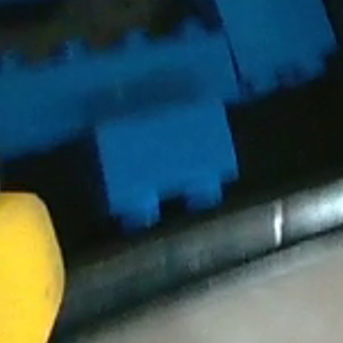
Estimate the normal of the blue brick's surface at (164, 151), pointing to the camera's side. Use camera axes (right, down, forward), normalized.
(0.26, -0.08, -0.96)
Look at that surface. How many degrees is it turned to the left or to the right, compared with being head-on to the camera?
15° right.
